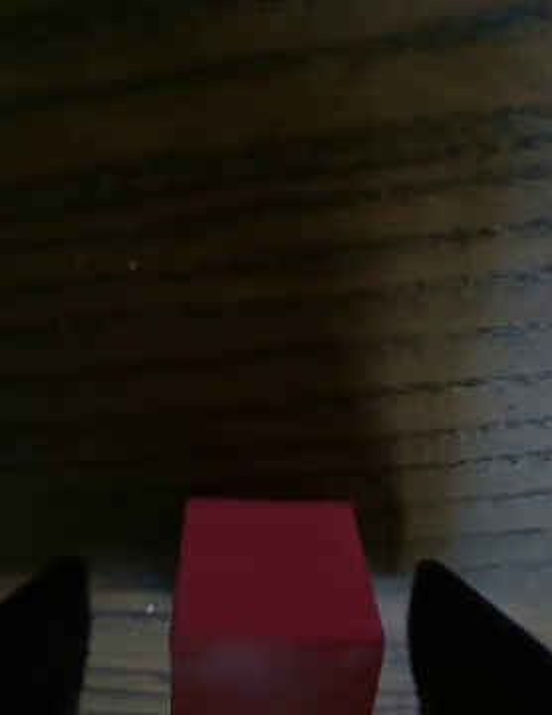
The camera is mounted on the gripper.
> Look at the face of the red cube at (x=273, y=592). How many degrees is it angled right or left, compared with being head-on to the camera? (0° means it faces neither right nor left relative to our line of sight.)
right by 5 degrees
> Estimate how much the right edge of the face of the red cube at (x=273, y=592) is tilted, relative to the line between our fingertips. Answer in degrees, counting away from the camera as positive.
3
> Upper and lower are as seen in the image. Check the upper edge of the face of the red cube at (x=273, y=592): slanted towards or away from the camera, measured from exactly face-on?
away from the camera
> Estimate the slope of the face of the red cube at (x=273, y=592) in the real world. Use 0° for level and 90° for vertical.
89 degrees
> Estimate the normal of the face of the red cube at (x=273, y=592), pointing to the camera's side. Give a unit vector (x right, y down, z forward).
(0.06, -0.92, -0.39)
